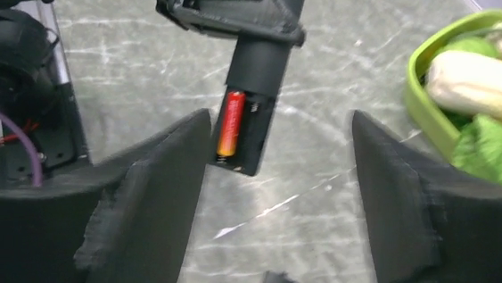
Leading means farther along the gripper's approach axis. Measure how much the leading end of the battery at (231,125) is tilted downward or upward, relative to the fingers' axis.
up by 40 degrees
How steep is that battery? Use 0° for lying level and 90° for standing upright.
35 degrees
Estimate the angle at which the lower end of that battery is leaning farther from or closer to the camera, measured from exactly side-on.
farther by 10 degrees
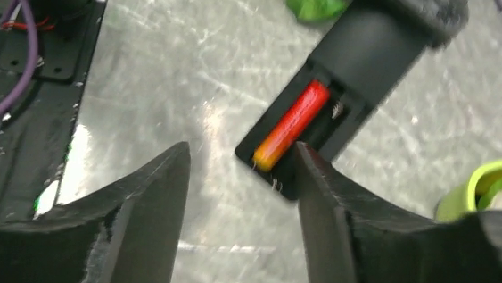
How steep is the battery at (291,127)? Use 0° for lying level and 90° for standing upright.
32 degrees
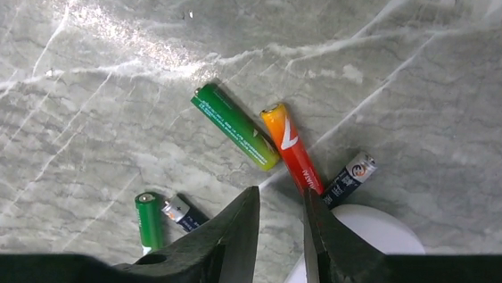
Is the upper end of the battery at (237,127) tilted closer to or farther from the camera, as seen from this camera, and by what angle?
closer by 5 degrees
